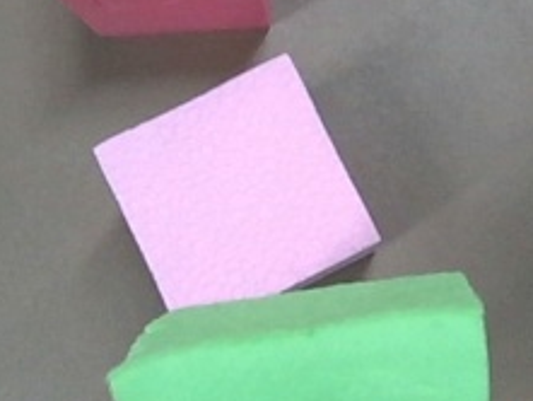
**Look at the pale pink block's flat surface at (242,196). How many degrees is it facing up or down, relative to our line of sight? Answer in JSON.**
{"direction": "up", "degrees": 5}

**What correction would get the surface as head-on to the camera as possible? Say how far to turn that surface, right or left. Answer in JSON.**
{"turn": "right", "degrees": 6}

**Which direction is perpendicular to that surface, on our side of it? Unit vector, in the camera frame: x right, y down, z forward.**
[-0.08, -0.08, -0.99]

